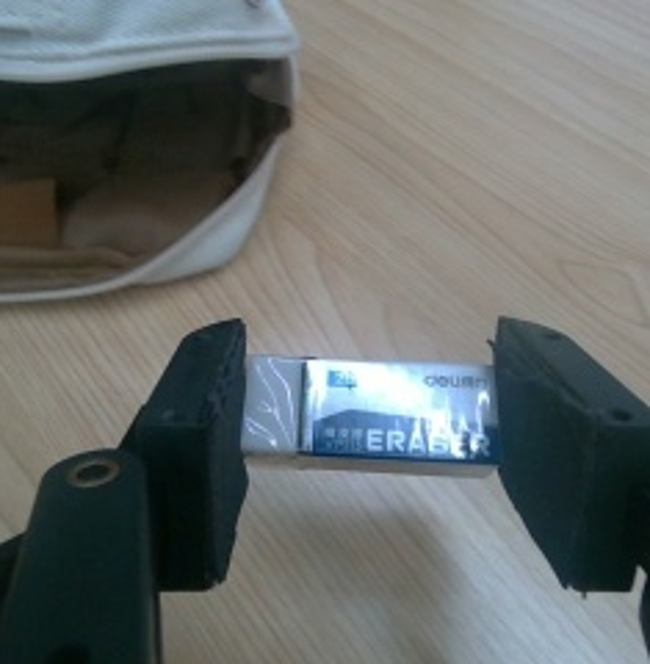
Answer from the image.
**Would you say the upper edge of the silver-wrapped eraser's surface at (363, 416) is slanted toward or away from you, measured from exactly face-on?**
away

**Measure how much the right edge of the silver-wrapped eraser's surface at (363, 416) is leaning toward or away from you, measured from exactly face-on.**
0 deg

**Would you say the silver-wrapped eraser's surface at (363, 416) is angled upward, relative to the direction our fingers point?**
yes

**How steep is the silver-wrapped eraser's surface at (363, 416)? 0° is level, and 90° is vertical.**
14 deg

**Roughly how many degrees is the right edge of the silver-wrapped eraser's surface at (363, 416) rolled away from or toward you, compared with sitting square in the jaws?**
toward by 5 deg

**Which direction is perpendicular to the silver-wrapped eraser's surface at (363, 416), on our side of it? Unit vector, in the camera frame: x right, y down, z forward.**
[-0.06, -0.30, -0.95]

